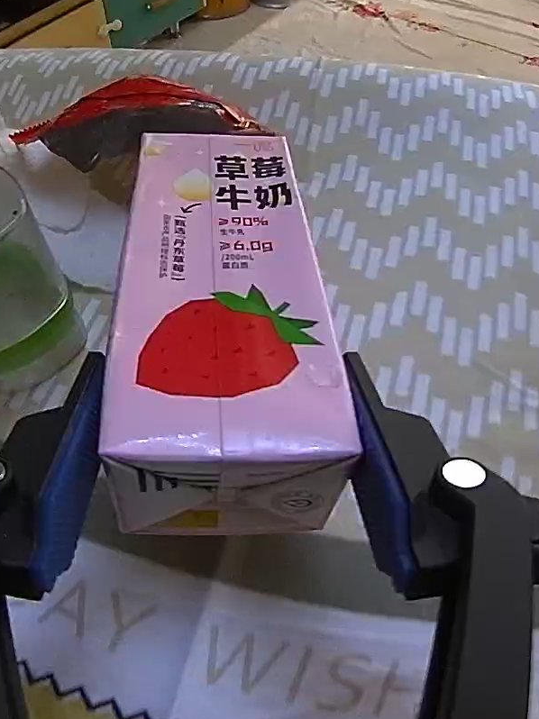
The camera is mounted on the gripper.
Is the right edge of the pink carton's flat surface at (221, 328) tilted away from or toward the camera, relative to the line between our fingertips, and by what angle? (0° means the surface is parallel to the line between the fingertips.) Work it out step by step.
Normal (right, down, forward): (0.09, -0.61, -0.79)
Line between the fingertips: (1.00, -0.01, 0.09)
Result: away from the camera by 1°

